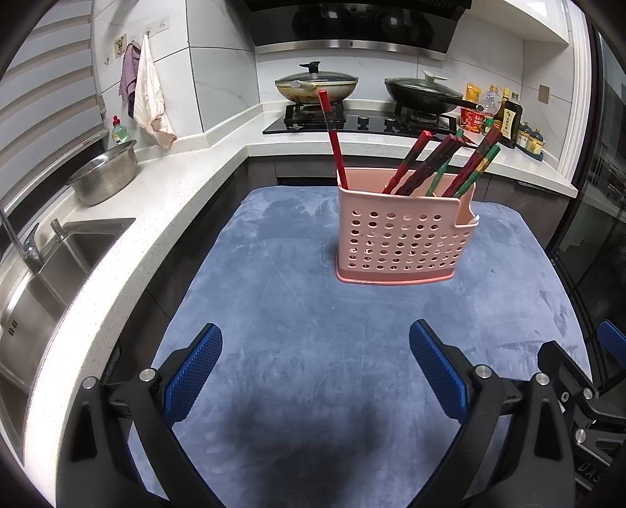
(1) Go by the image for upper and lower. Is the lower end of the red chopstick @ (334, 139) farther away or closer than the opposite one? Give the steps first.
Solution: Ends: lower (345, 190); upper (320, 88)
Axis, upper to lower (right, down, forward): [0.25, 0.62, 0.74]
Result: Farther away
